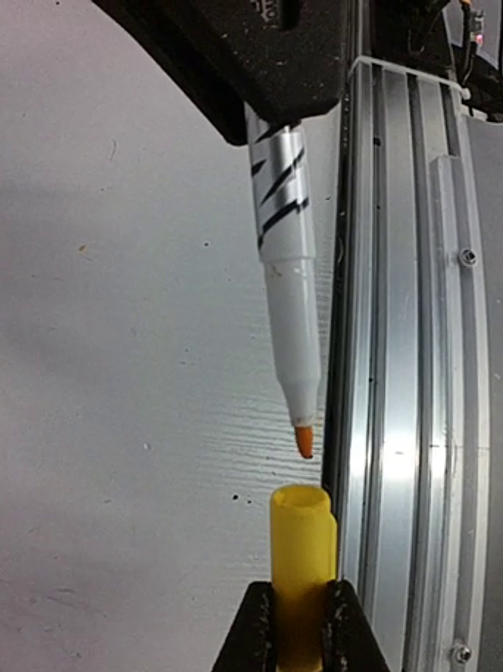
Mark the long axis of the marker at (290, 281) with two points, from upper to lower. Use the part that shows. (272, 103) and (308, 458)
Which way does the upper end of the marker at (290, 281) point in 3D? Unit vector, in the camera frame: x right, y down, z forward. (-0.11, -0.99, -0.13)
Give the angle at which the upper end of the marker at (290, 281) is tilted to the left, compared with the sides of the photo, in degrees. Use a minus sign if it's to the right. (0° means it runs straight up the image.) 6
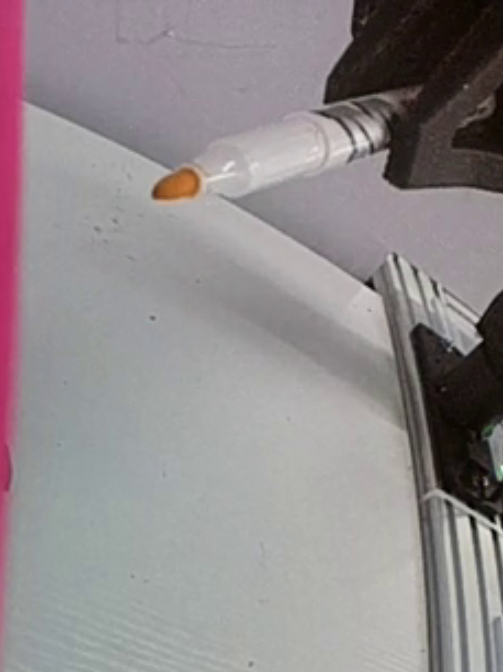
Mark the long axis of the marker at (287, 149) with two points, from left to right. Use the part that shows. (153, 196) and (423, 108)
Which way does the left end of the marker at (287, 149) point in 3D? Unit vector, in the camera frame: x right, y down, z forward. (-0.63, 0.36, -0.69)
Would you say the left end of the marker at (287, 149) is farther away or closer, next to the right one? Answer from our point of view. Closer.
